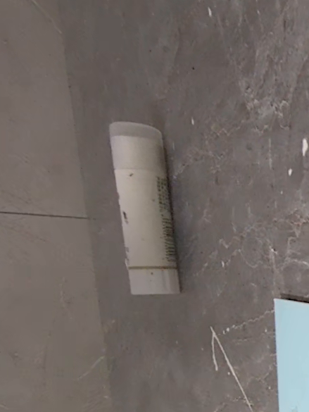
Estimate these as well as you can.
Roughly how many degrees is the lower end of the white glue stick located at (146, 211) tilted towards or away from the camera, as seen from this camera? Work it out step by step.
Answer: Ends: lower (156, 294); upper (135, 123)
Axis, upper to lower (right, down, forward): x=0.03, y=0.99, z=-0.13
Result: 7° towards the camera
